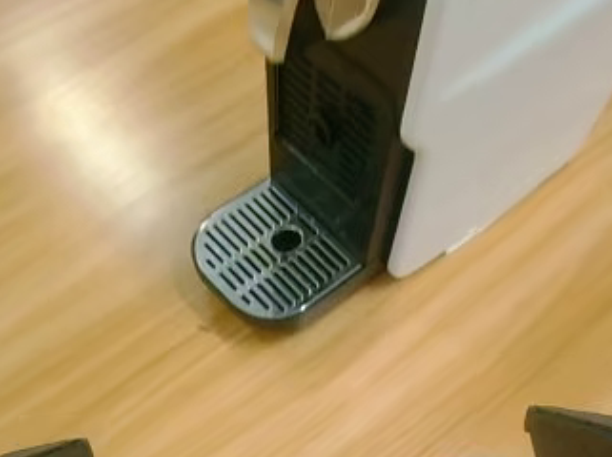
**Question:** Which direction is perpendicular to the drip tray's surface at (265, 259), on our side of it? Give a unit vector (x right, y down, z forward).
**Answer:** x=0.03, y=-0.65, z=-0.76

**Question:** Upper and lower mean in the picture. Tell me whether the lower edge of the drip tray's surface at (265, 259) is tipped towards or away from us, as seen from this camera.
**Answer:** Towards

